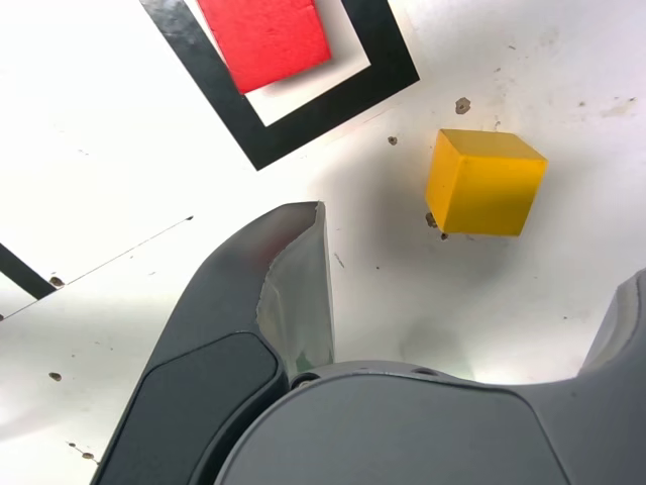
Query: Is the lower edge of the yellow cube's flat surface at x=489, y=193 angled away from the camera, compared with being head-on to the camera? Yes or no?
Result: yes
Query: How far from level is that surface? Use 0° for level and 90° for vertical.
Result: 2°
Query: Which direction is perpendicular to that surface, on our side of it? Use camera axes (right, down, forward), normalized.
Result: (-0.04, 0.52, -0.85)
